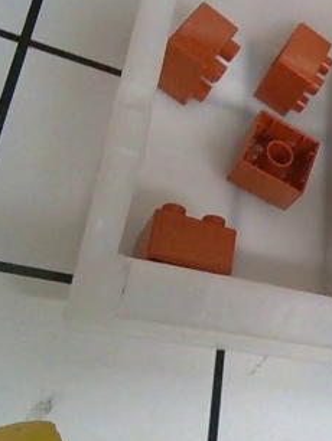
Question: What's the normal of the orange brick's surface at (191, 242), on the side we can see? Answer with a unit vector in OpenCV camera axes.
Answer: [0.22, -0.37, -0.90]

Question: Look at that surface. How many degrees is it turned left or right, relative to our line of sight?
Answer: 16 deg right

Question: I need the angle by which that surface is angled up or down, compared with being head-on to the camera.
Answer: 21 deg up

